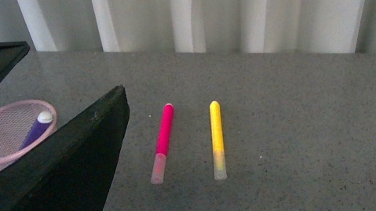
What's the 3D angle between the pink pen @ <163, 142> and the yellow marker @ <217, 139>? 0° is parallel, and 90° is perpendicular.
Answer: 4°
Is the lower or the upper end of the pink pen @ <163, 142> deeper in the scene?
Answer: upper
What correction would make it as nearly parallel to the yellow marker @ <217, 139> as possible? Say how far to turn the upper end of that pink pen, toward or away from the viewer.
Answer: turn it toward the viewer by 1°
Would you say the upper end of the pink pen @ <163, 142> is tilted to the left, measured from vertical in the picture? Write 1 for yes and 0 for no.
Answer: 0
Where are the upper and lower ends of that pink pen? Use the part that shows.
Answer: <170, 103> and <156, 184>
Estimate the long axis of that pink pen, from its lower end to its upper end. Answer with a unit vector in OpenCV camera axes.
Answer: [0.07, -0.71, 0.70]
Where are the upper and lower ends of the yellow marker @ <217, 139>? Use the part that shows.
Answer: <214, 101> and <220, 179>
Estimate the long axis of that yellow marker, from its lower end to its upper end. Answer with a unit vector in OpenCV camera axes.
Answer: [0.00, -0.72, 0.69]
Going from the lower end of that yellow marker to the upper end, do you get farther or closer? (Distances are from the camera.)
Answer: farther
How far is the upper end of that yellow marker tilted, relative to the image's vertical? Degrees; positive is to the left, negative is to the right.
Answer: 5
